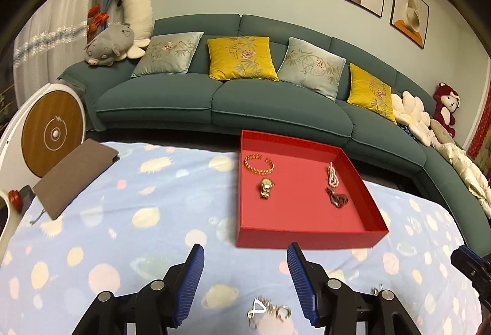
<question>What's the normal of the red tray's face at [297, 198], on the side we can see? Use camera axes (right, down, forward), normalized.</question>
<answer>[0.14, -0.78, -0.61]</answer>
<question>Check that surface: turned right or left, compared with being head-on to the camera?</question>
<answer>Right</answer>
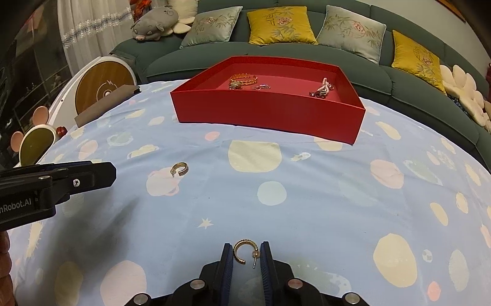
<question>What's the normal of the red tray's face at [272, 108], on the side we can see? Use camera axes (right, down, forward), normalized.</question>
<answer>[-0.29, 0.64, -0.71]</answer>
